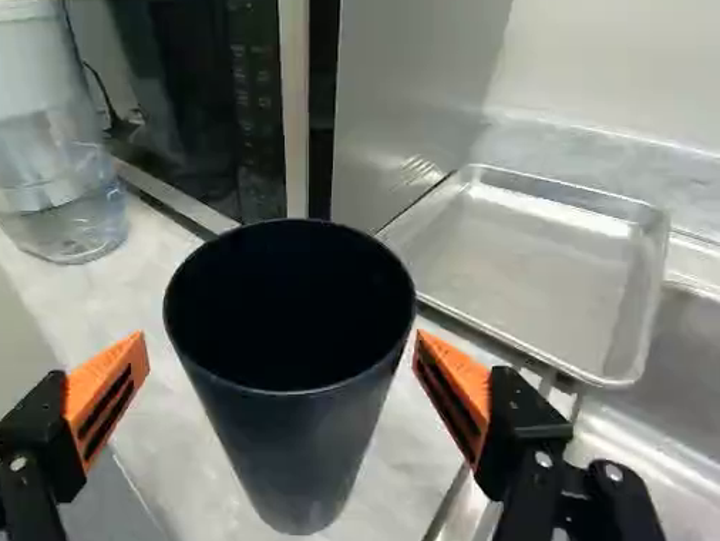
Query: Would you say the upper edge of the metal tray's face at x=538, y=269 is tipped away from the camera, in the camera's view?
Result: Yes.
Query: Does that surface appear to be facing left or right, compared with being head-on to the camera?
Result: Right.
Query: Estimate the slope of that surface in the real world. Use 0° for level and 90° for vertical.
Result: 2 degrees.
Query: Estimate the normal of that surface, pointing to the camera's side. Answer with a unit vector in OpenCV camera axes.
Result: (0.07, -0.78, -0.62)
